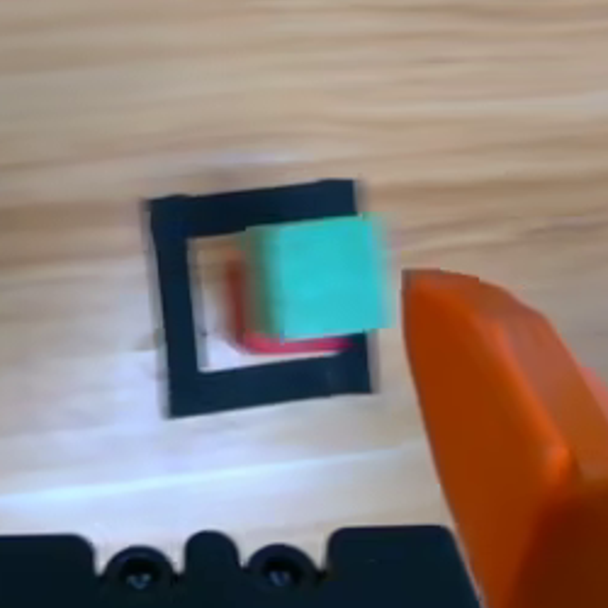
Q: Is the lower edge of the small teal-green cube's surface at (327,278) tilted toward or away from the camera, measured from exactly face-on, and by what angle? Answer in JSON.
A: {"direction": "away", "degrees": 2}
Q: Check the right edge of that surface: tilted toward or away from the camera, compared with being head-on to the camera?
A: away
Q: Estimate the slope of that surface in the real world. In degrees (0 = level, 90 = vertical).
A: 0 degrees
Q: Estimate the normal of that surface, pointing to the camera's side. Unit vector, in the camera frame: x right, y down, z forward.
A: (0.27, 0.07, -0.96)
